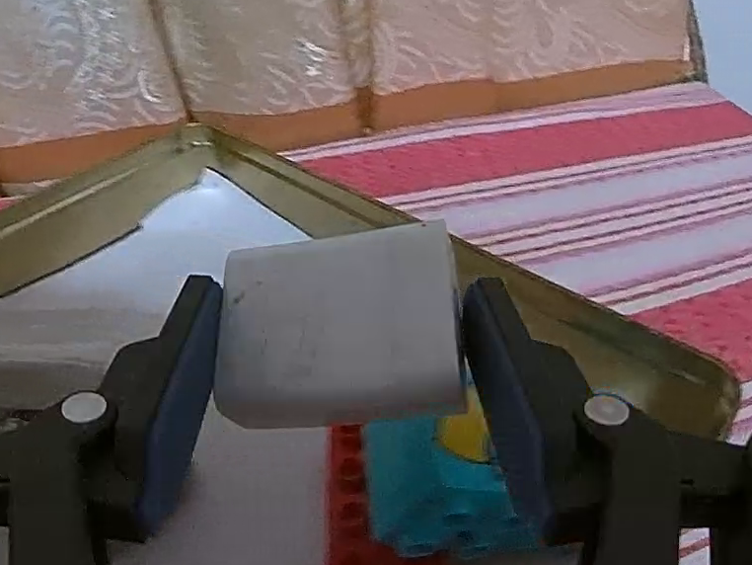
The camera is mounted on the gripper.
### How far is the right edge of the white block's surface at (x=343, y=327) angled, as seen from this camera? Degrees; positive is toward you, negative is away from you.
13

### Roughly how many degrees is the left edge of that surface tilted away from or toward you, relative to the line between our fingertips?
13° away.

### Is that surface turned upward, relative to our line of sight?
Yes.

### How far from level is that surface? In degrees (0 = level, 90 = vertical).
23°.

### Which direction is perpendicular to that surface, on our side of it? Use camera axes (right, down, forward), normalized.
[-0.17, -0.45, -0.88]

